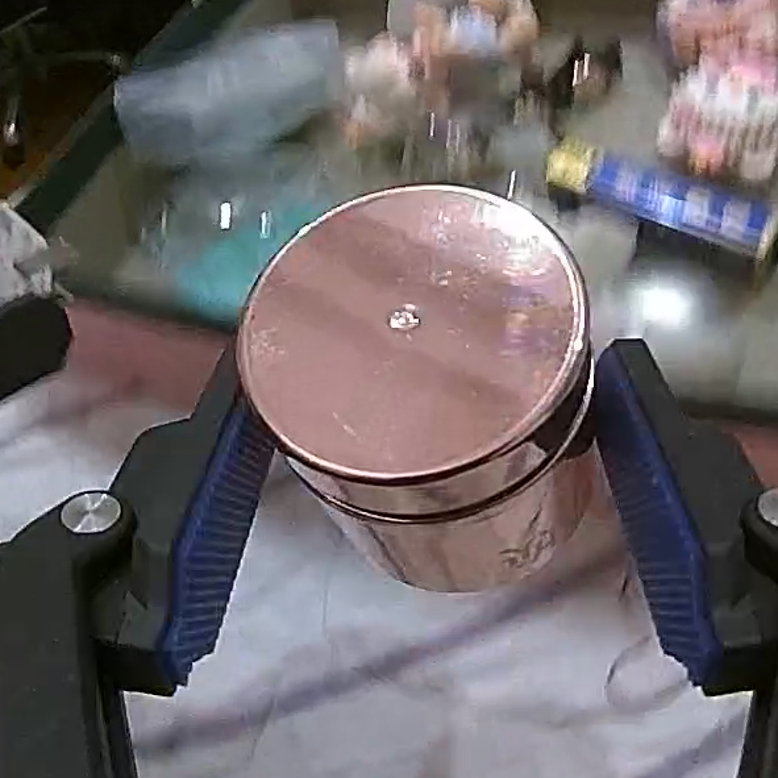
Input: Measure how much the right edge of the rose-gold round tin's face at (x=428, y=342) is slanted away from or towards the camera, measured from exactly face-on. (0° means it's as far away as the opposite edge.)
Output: 13 degrees towards
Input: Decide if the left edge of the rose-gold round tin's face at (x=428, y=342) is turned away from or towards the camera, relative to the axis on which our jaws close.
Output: away
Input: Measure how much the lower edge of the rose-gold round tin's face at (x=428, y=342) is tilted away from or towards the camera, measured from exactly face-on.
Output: 25 degrees towards
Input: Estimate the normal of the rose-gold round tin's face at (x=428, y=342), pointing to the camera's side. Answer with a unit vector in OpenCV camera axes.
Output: x=-0.24, y=-0.37, z=-0.90
